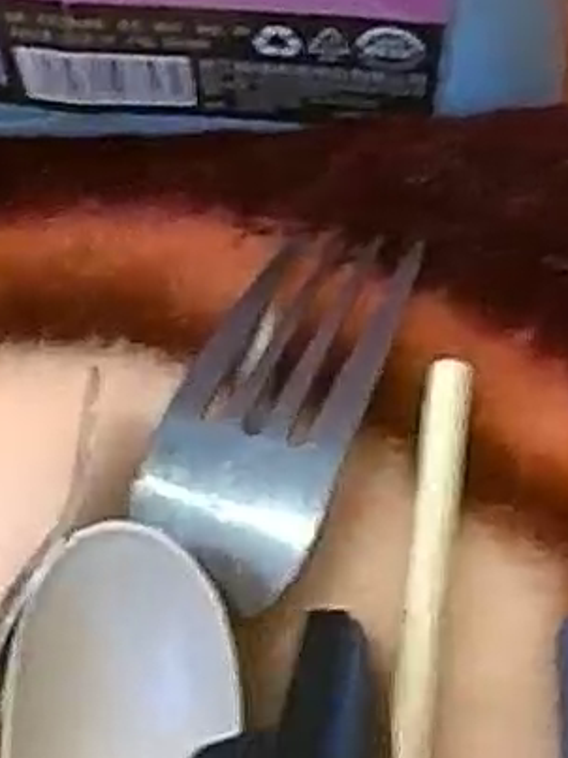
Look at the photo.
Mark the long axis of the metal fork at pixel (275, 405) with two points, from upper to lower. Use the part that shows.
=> (366, 221) and (187, 591)
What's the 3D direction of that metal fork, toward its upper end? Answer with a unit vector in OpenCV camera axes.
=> x=0.40, y=-0.81, z=0.44
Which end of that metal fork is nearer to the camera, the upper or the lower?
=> Lower.
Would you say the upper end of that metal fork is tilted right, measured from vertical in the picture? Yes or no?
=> Yes.
